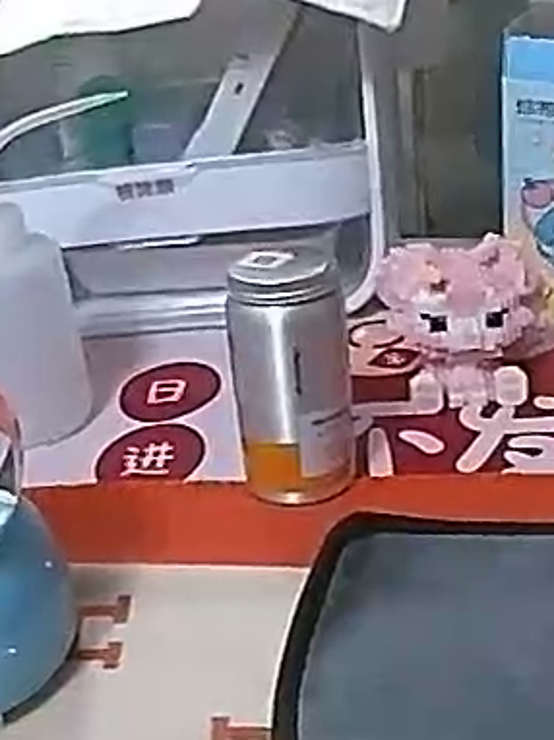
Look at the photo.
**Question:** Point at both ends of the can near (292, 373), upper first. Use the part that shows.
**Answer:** (279, 246) and (305, 501)

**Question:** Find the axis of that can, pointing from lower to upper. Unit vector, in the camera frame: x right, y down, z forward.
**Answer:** [-0.10, -0.92, -0.38]

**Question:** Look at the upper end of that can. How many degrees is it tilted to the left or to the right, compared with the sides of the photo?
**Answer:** 6 degrees to the left

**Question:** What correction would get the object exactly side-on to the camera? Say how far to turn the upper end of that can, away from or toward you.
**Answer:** Turn it 23 degrees away from me

